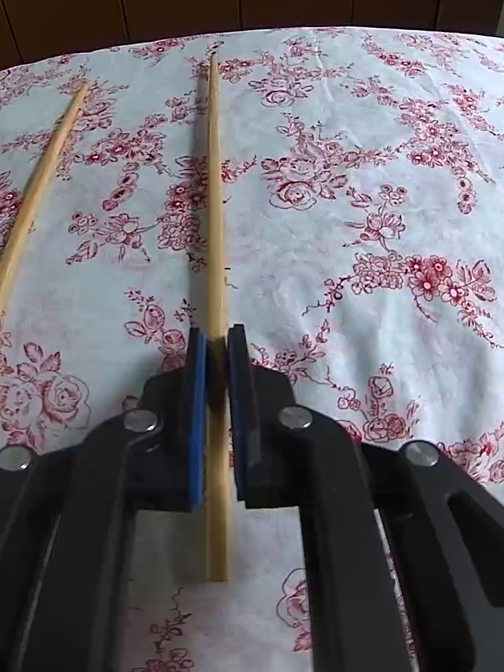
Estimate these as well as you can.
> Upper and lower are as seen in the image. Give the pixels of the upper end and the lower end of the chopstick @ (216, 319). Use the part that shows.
(213, 53) and (219, 581)
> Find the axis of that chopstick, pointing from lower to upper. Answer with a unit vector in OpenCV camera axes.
[-0.06, -0.90, 0.43]
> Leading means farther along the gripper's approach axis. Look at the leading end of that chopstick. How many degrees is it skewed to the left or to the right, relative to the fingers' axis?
1 degree left
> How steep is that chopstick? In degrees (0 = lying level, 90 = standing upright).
0 degrees
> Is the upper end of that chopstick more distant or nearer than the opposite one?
more distant
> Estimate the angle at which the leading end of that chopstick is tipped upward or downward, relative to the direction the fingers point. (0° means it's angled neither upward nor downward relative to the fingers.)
37 degrees up
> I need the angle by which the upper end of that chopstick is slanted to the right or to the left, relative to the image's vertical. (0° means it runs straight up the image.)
1 degree left
